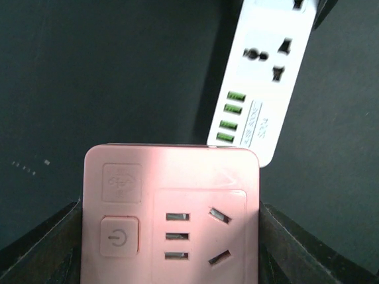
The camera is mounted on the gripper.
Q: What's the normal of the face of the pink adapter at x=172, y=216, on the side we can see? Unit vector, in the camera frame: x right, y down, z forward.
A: [0.08, 0.02, -1.00]
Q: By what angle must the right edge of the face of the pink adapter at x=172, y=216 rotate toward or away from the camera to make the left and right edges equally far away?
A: turn it 1 deg toward the camera
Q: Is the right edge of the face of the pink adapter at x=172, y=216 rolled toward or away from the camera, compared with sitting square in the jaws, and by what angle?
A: 1 deg away
